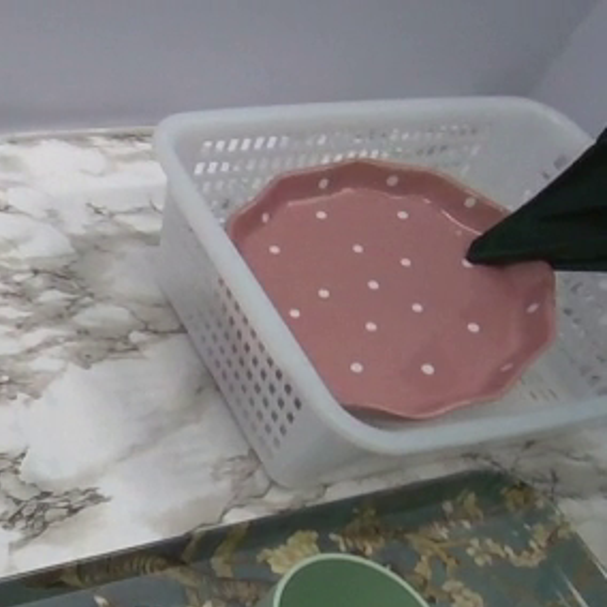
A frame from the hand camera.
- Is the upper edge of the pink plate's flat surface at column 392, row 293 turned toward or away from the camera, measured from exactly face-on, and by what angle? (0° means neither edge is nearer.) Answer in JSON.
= {"direction": "away", "degrees": 39}
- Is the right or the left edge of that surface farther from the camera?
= The right edge
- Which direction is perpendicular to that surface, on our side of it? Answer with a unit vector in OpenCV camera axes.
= (0.26, -0.60, -0.76)
